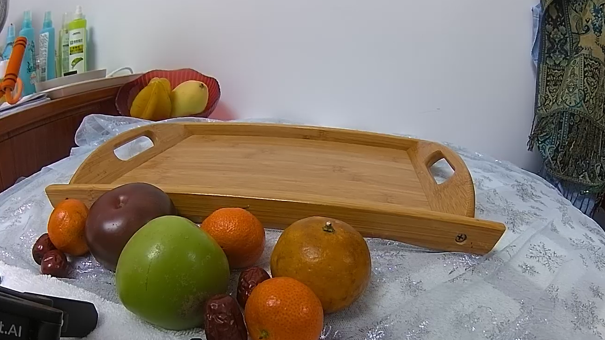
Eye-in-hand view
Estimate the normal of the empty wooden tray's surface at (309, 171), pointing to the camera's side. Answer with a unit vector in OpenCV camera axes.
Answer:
x=0.04, y=-0.95, z=-0.32
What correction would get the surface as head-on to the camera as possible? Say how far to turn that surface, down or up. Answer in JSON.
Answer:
{"turn": "down", "degrees": 71}
